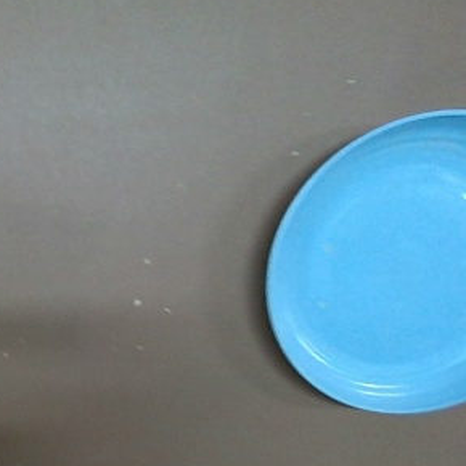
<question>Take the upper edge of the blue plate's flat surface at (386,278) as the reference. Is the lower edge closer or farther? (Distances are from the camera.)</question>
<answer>Farther.</answer>
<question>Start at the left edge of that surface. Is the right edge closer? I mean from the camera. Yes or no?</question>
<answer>No.</answer>
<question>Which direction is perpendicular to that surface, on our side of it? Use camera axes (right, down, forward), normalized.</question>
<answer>(0.35, 0.08, -0.94)</answer>
